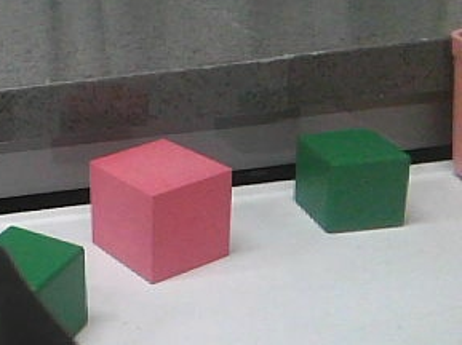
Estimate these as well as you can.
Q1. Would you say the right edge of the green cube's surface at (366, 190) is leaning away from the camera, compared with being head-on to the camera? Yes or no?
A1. Yes

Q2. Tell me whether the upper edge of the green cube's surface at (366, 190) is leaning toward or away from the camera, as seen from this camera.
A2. Toward the camera

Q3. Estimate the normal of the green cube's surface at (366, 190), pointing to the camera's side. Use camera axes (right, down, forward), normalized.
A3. [0.33, 0.42, -0.84]

